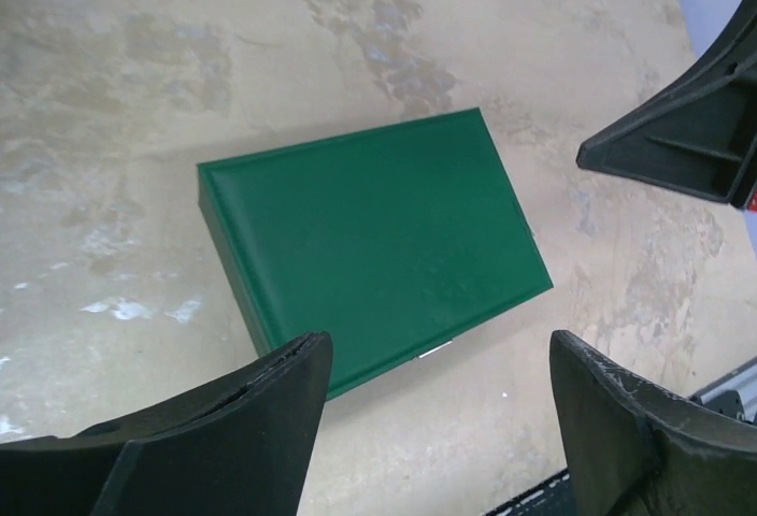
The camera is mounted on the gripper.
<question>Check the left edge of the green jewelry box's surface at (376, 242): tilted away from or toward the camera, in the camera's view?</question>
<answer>Toward the camera.</answer>
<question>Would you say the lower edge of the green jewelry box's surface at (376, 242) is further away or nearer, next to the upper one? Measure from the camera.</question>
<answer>Nearer.</answer>
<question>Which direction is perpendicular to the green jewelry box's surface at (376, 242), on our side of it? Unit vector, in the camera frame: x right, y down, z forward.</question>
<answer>x=0.32, y=-0.20, z=-0.93</answer>
